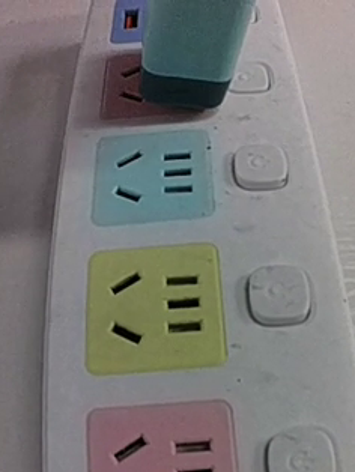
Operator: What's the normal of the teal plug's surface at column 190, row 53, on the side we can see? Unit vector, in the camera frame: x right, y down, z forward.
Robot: [-0.23, 0.69, -0.69]
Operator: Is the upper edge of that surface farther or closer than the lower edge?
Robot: Closer.
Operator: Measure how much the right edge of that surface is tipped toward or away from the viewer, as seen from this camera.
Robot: 14 deg toward.
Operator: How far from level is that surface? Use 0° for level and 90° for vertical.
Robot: 77 deg.
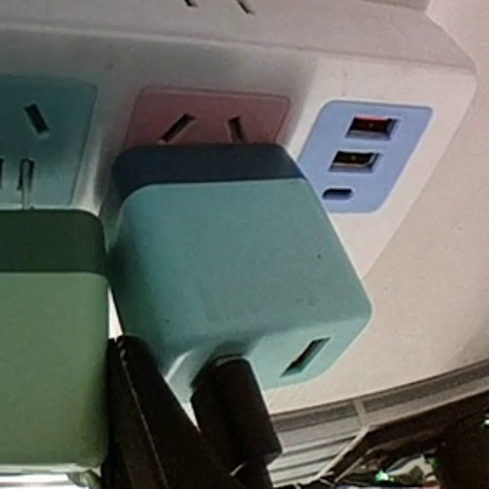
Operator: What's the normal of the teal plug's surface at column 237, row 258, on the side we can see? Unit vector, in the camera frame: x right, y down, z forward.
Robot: [0.33, -0.56, -0.76]
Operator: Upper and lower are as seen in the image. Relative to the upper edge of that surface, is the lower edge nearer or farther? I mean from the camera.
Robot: Nearer.
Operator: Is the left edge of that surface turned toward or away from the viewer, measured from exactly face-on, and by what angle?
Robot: 22 deg toward.
